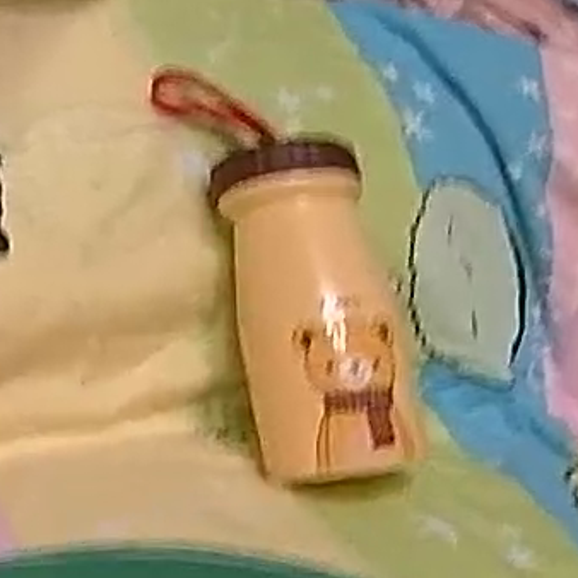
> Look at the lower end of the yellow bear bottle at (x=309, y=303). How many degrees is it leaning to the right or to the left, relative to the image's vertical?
10° right
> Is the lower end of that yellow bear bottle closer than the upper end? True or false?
True
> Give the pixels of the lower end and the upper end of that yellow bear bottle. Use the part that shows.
(x=337, y=486) and (x=272, y=123)
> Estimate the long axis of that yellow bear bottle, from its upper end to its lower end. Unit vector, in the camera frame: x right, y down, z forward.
[0.14, 0.96, -0.26]
